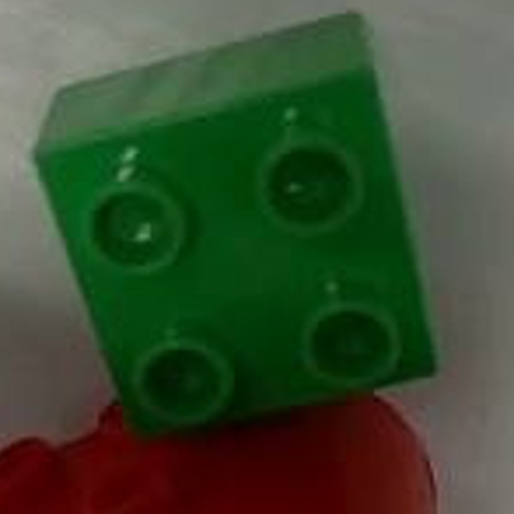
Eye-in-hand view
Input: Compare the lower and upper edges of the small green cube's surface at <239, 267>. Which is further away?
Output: The lower edge
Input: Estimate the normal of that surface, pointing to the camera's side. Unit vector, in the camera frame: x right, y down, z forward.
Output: x=-0.05, y=0.34, z=-0.94
